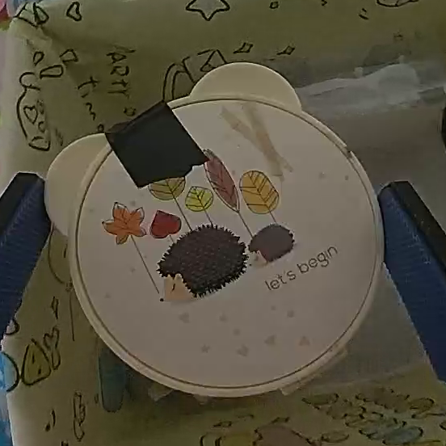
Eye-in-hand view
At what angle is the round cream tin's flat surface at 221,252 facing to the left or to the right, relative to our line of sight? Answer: 3° to the right
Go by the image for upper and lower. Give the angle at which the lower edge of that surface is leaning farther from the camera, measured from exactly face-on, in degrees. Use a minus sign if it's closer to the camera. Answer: -3
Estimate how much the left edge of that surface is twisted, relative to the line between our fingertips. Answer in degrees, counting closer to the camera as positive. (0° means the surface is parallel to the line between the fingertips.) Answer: 1
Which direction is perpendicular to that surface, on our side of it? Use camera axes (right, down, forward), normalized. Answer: (0.05, -0.10, -0.99)
